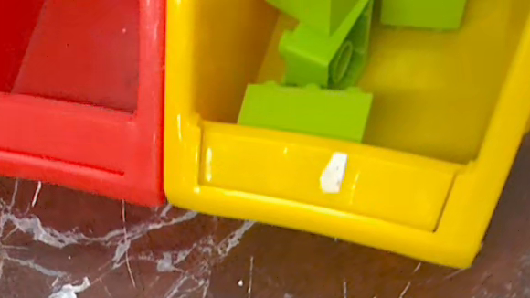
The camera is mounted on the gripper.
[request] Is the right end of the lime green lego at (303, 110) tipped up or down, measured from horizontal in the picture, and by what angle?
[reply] 8 deg down
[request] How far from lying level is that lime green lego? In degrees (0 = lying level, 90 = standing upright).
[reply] 3 deg
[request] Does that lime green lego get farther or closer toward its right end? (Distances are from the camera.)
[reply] Closer
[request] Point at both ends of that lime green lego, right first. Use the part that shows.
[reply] (368, 119) and (240, 102)
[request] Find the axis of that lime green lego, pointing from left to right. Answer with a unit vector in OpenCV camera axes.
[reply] [0.96, 0.16, -0.22]
